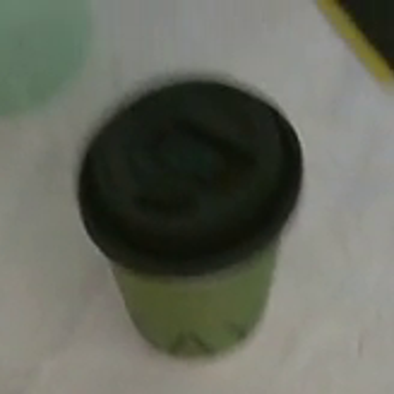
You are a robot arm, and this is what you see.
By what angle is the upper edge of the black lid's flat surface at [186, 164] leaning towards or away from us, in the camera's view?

40° away

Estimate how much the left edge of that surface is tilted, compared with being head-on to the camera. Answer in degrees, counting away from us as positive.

7

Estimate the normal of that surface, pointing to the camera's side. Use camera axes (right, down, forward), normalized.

(-0.08, -0.62, -0.78)

